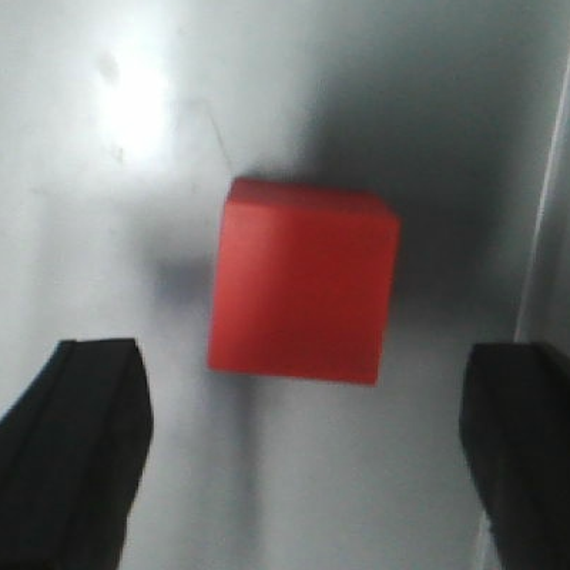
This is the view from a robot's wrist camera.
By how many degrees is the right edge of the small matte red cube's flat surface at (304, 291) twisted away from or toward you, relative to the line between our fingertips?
0°.
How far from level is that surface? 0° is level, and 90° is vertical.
2°.
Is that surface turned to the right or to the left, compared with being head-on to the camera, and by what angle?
Right by 1°.
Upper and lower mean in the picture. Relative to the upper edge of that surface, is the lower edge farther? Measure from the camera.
Yes.
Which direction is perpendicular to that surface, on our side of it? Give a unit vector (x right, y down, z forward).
(0.00, 0.25, -0.97)
